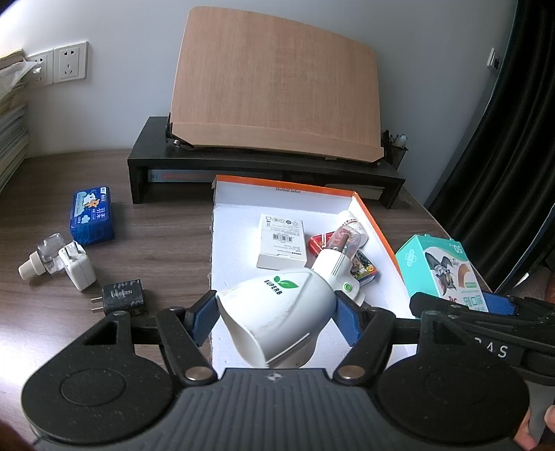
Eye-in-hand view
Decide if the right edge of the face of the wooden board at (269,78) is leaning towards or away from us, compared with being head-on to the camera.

away

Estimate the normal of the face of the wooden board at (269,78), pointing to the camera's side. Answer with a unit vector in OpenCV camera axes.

x=0.35, y=0.12, z=-0.93

